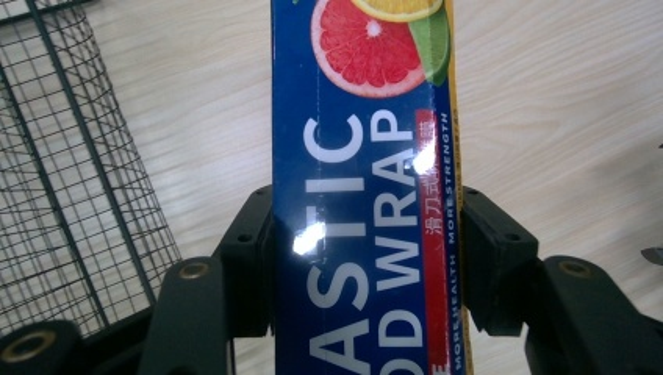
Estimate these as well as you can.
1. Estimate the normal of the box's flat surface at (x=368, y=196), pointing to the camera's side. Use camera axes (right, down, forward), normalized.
x=-0.08, y=-0.10, z=-0.99
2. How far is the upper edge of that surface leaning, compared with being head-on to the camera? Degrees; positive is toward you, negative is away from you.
-4
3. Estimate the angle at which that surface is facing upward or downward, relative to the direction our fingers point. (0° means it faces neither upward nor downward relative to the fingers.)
Up by 23 deg
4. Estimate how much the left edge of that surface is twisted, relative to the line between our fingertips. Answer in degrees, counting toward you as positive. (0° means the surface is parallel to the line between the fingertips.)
-4
